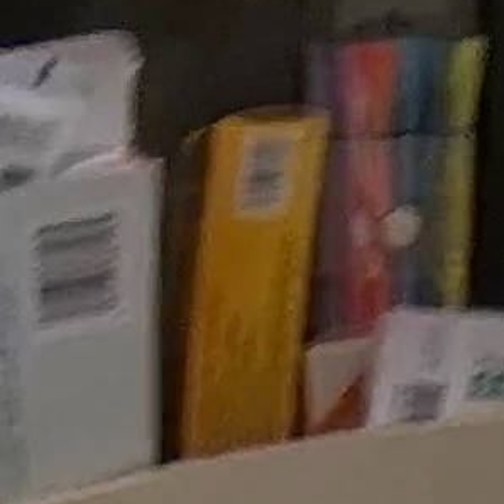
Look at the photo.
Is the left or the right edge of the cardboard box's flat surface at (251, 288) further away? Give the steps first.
Normal (right, down, forward): (0.26, 0.03, -0.96)
Result: Right
